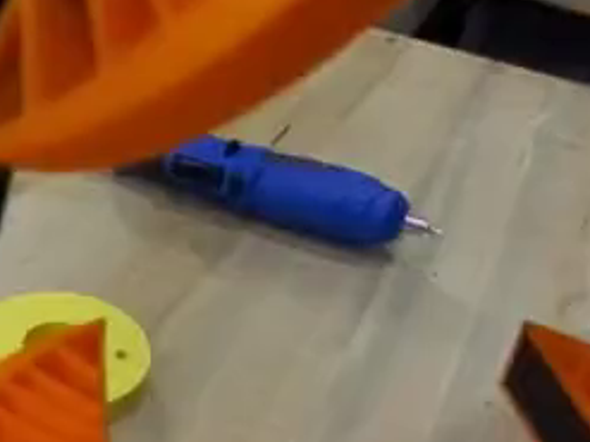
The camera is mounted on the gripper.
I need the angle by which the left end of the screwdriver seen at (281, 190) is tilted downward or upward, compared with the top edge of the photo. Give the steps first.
Ends: left (130, 151); right (441, 231)
Result: 14° upward
